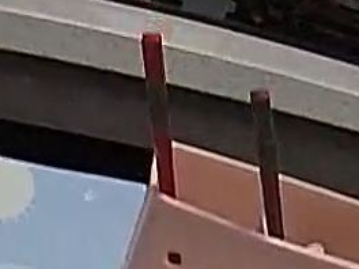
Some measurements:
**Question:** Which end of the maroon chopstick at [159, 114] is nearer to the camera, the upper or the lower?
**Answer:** upper

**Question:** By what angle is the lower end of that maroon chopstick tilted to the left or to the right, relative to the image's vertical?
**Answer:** 6 degrees right

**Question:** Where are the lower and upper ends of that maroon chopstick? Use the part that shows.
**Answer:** [168, 197] and [149, 31]

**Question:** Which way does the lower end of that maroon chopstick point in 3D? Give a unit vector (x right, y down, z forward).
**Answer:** x=0.07, y=0.78, z=0.62

